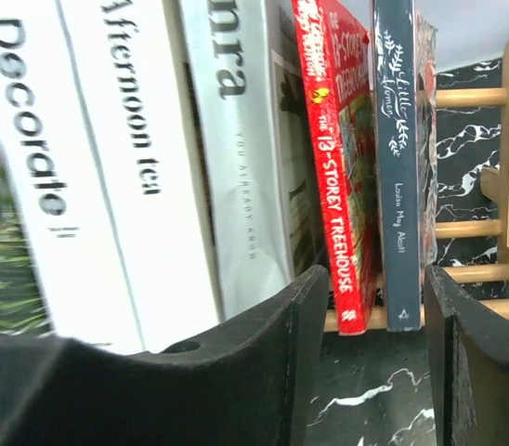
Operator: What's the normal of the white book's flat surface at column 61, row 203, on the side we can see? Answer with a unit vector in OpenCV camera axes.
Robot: [-0.15, 0.25, -0.96]
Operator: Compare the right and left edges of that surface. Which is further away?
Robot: Left
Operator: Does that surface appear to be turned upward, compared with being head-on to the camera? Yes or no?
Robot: No
